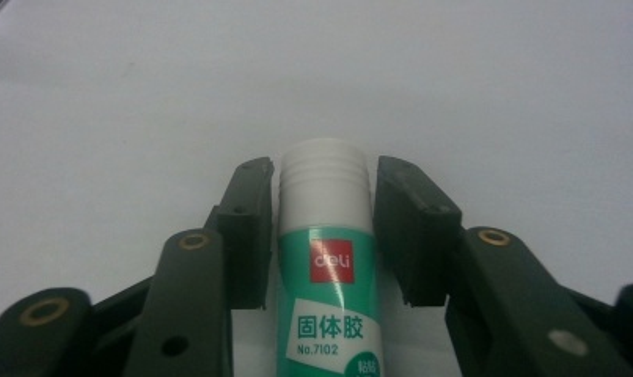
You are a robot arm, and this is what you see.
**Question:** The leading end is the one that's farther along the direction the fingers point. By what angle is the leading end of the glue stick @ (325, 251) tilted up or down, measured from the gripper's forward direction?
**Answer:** 46° up

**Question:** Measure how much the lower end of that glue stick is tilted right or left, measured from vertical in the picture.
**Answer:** 1° right

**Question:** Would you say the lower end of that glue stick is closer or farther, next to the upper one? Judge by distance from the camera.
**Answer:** closer

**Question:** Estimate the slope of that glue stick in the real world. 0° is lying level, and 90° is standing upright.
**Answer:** 0°

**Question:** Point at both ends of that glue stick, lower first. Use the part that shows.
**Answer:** (328, 376) and (323, 139)

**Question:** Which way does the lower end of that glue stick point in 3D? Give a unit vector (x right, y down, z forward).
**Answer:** x=0.01, y=0.89, z=-0.45

